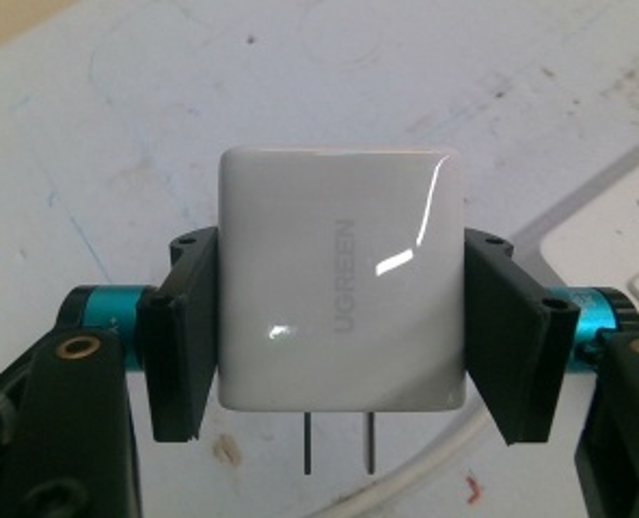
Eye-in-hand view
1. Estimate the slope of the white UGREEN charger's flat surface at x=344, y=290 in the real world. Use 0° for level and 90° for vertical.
13°.
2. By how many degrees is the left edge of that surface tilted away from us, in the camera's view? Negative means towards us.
-6
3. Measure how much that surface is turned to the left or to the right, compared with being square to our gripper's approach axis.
Left by 1°.
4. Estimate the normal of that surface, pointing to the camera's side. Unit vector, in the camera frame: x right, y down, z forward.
x=0.04, y=-0.06, z=-1.00
